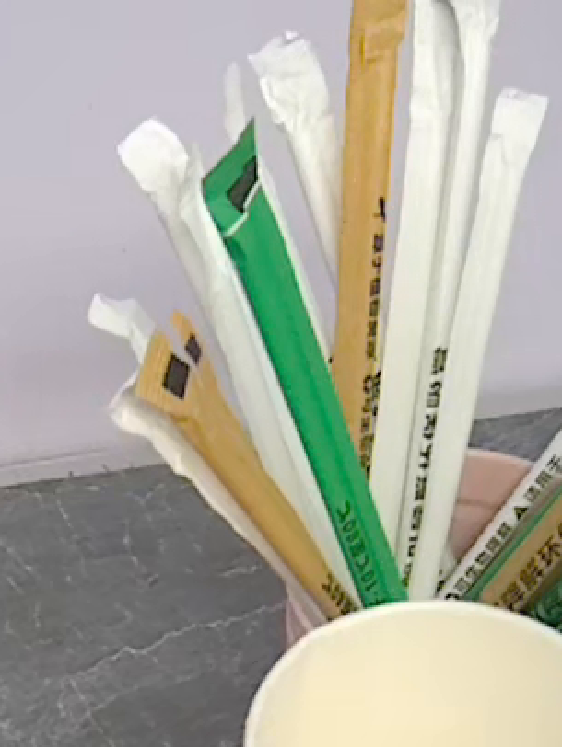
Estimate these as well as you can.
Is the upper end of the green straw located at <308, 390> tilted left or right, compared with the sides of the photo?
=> Left
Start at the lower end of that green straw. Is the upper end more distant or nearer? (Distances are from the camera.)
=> Nearer
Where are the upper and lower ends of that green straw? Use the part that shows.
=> <220, 144> and <385, 607>
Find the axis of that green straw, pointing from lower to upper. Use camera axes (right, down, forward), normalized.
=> x=-0.37, y=-0.77, z=-0.52
